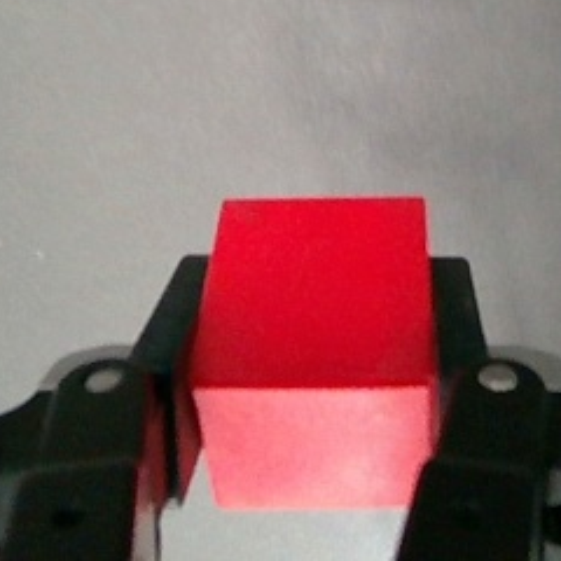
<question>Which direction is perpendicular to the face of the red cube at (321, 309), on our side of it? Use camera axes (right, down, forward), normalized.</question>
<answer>(-0.09, -0.64, -0.76)</answer>
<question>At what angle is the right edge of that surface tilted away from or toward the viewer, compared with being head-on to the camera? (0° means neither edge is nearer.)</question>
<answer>toward by 5 degrees</answer>
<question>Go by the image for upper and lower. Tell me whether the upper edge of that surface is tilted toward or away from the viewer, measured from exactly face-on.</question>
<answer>away</answer>
